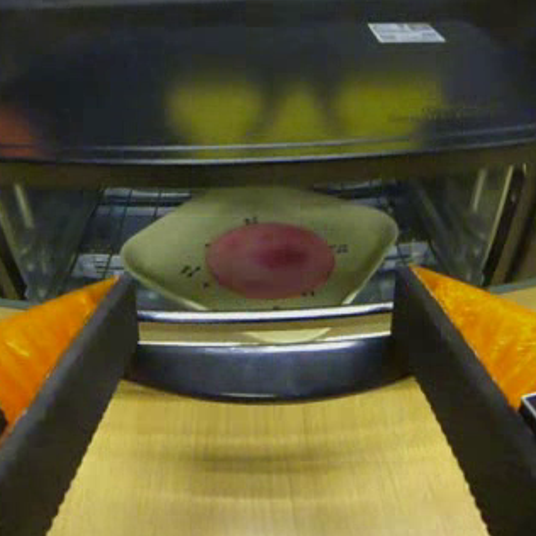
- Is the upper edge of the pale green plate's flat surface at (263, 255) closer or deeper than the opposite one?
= Deeper.
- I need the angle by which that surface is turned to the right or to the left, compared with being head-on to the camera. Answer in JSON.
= {"direction": "none", "degrees": 0}
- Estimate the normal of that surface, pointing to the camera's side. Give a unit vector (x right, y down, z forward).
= (0.01, -0.59, -0.81)
